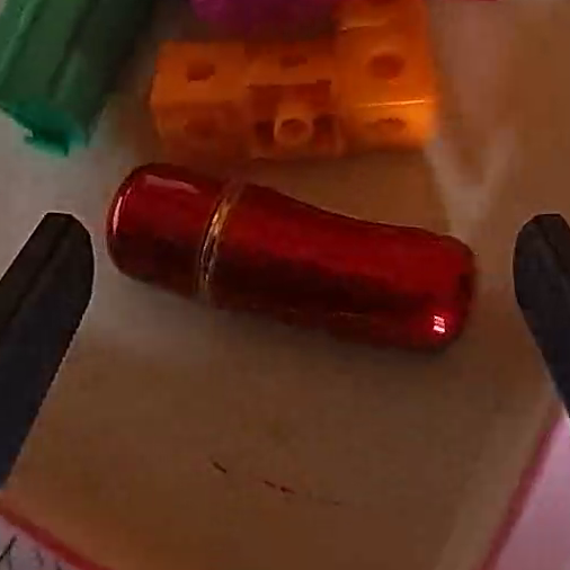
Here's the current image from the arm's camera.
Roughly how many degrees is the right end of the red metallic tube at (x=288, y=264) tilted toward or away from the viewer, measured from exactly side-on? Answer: 7 degrees toward.
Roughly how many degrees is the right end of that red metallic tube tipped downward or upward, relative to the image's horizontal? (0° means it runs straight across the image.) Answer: 16 degrees down.
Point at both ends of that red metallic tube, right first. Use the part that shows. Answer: (x=469, y=309) and (x=110, y=207)
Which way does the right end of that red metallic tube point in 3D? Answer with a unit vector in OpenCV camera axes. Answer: (0.95, 0.28, -0.11)
